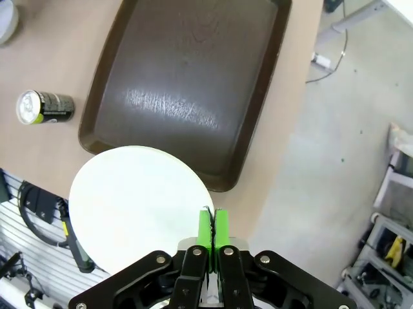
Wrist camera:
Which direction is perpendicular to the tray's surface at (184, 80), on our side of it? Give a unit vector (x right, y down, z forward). x=0.03, y=0.16, z=-0.99
